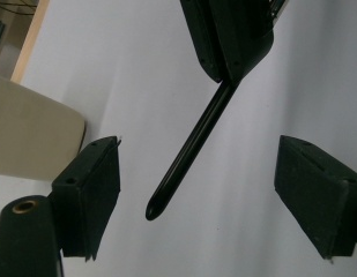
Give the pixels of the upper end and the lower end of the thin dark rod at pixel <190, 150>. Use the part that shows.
<231, 81> and <148, 220>

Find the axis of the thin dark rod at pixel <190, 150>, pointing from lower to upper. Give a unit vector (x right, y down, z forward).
x=0.51, y=-0.84, z=0.18

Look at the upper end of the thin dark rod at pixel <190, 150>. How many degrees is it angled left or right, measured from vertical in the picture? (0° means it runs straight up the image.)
Right by 31 deg

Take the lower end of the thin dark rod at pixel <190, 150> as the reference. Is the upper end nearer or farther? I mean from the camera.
Farther

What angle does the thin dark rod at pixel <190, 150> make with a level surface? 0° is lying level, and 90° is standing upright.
11 deg

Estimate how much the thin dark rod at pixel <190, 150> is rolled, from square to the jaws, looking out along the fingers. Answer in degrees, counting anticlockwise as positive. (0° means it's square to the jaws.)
-35

